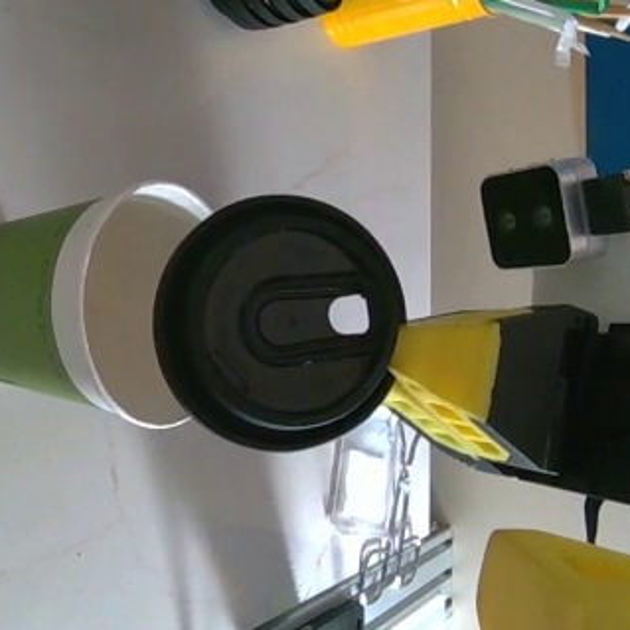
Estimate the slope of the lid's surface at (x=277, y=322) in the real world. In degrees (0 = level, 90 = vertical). 37°
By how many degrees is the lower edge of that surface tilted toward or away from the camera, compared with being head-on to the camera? 5° toward
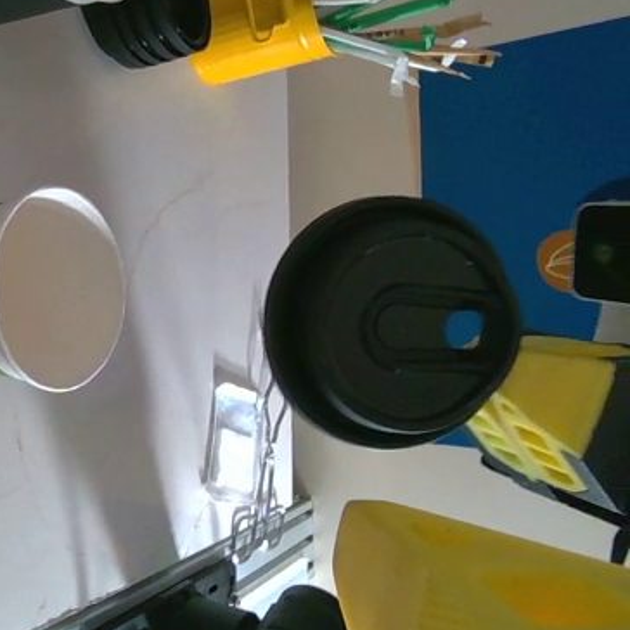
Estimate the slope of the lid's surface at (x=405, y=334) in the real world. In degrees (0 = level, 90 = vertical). 44°
